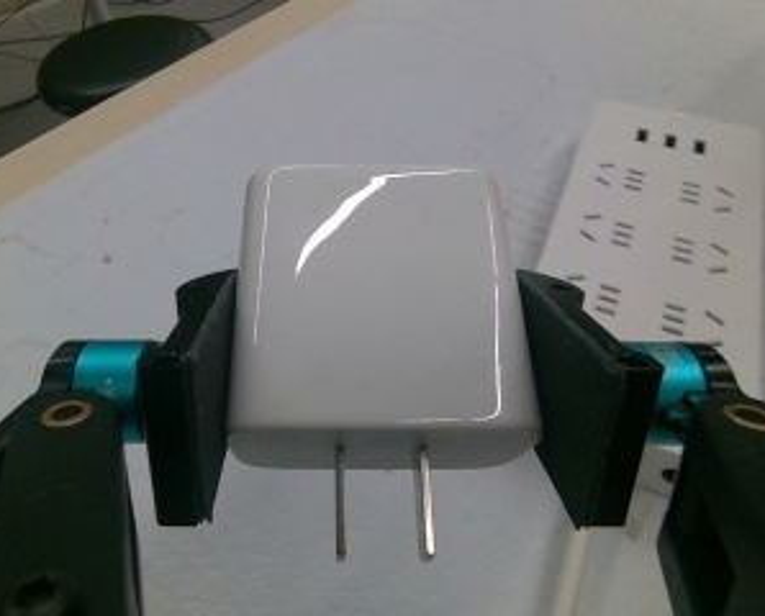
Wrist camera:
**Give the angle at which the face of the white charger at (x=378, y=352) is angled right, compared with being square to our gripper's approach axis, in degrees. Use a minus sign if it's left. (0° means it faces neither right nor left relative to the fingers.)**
-5

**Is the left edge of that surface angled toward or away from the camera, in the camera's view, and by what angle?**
toward the camera by 2°

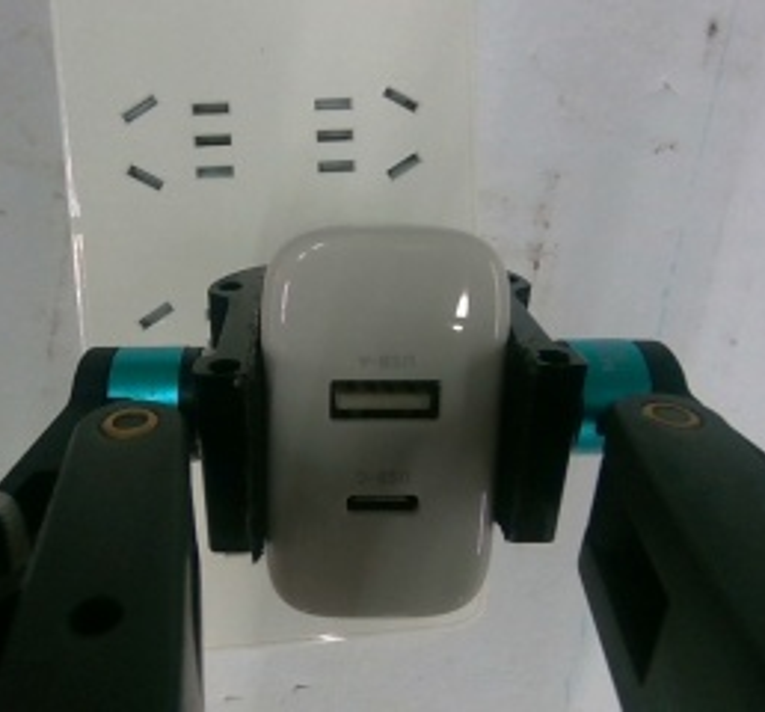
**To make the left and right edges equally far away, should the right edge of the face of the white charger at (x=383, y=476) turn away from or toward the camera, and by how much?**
turn it toward the camera by 6°

